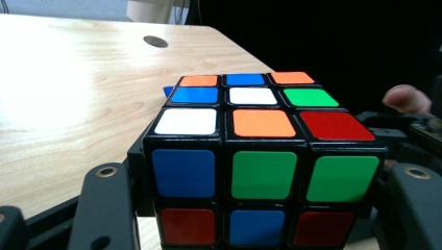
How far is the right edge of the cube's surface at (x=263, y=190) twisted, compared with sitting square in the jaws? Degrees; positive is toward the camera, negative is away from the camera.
2

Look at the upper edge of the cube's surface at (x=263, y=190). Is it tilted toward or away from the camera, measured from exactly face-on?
Toward the camera.

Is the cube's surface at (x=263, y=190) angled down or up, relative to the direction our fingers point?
Down.

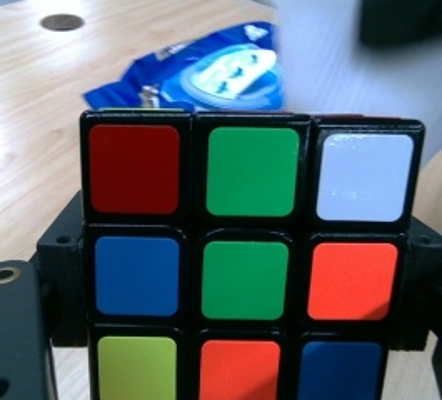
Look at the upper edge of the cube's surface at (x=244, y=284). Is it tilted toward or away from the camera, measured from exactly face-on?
Toward the camera.

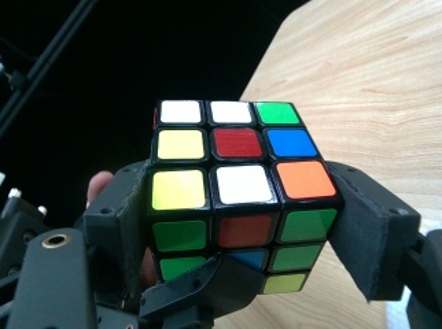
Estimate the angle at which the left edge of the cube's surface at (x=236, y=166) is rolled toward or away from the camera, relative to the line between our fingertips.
Toward the camera by 4 deg.

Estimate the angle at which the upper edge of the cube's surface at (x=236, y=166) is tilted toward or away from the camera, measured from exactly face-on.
Away from the camera by 44 deg.

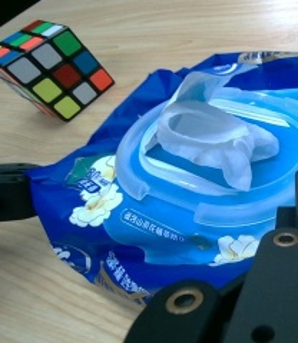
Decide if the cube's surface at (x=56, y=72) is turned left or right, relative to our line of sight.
Right.

